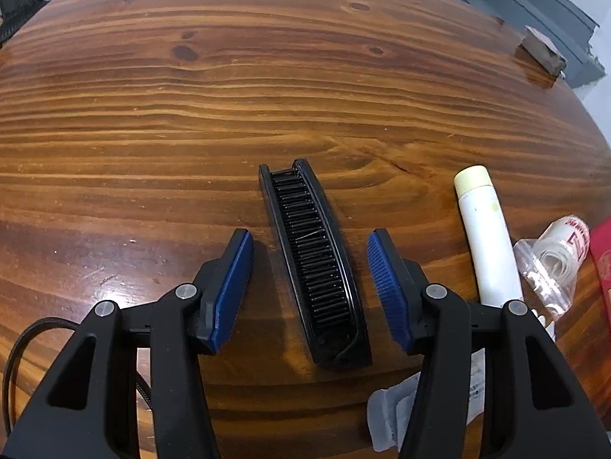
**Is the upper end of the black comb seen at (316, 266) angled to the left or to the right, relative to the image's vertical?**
Left.

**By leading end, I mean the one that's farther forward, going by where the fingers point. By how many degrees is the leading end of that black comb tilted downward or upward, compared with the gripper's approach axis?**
43° up.

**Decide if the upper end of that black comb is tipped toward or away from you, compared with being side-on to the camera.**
Away.

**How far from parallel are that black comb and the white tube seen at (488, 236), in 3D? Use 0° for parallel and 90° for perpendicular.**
12°.

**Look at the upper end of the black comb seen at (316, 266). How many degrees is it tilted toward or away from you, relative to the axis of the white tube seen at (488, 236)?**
1° away.

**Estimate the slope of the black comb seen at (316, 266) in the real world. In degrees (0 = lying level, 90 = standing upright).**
2°.

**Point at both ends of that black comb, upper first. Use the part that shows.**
(282, 159) and (352, 370)

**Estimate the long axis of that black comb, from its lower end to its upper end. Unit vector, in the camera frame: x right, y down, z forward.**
[-0.29, -0.91, 0.30]

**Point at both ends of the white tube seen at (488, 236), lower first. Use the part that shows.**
(502, 306) and (467, 168)

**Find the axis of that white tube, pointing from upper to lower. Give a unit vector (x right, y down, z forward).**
[0.09, 0.96, -0.28]

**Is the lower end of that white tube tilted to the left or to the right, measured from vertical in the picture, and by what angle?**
14° right.

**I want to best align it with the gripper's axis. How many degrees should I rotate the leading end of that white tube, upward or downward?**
Turn it 45° down.

